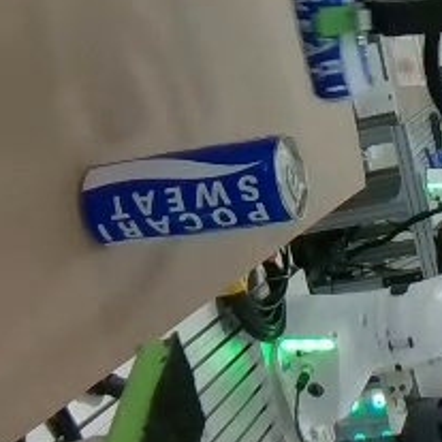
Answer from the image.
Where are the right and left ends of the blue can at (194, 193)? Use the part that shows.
(306, 180) and (82, 204)
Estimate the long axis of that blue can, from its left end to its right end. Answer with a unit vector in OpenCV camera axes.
x=0.91, y=-0.09, z=-0.40
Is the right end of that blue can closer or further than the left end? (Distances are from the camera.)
closer
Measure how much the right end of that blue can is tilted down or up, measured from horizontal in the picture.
up by 6°
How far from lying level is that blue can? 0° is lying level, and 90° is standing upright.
88°
